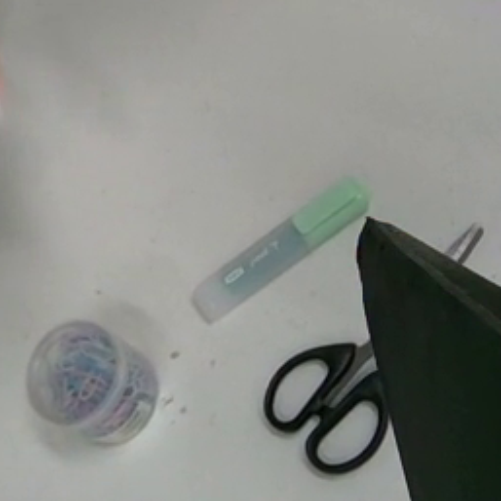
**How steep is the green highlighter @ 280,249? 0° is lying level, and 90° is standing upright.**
2°

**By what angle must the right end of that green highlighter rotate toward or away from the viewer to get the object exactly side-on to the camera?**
0°

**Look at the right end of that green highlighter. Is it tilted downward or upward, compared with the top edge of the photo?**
up

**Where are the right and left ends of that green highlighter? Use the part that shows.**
364,188 and 197,309

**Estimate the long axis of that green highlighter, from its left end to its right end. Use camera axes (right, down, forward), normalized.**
[0.81, -0.59, -0.04]

